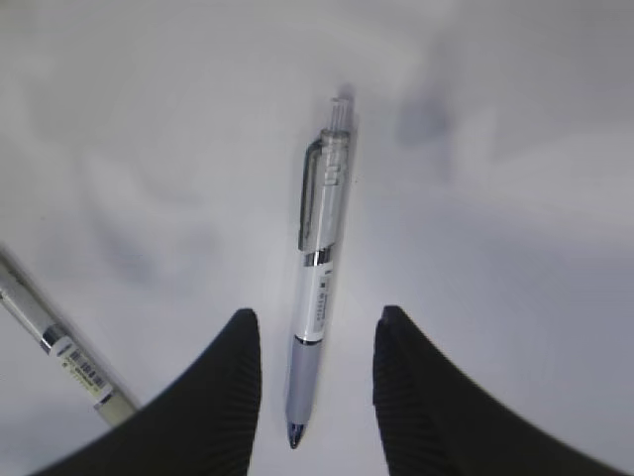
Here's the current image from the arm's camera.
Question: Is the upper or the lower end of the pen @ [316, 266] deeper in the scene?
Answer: lower

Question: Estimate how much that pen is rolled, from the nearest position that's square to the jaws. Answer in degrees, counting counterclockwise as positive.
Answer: -6

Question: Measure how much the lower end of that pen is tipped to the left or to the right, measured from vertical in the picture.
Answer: left by 6°

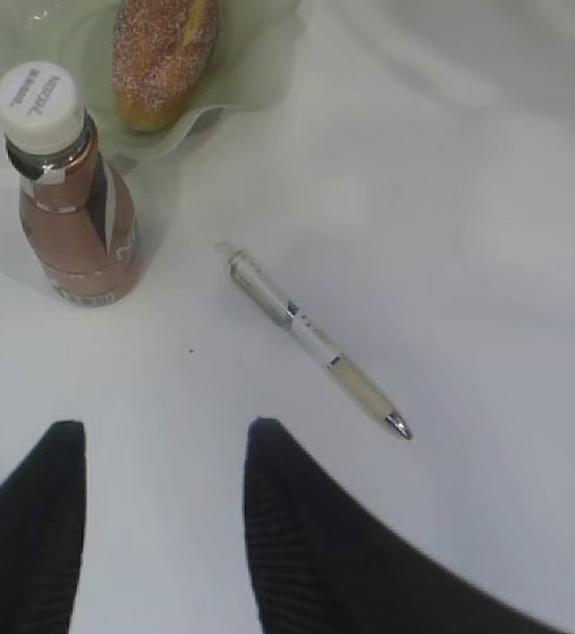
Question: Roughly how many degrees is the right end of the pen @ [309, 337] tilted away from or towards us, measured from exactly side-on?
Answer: towards by 9°

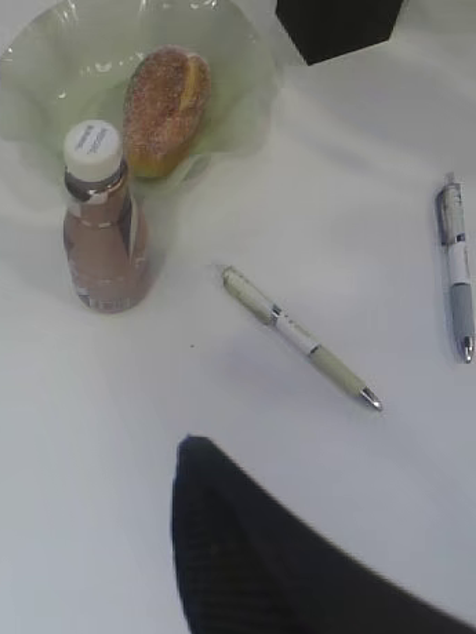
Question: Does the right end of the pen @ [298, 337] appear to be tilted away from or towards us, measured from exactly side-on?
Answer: towards

